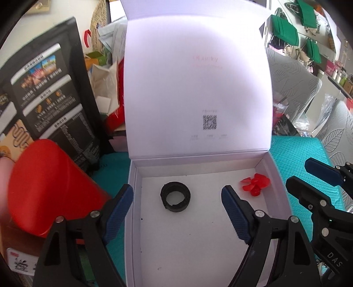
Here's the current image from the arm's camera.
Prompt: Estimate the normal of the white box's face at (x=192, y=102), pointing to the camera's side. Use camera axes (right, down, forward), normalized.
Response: x=0.04, y=0.22, z=-0.98

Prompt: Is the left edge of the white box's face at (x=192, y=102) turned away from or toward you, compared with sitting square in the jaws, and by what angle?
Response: 1° toward.

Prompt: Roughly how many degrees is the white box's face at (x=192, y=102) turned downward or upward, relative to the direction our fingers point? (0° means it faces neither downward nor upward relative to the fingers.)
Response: 0°.

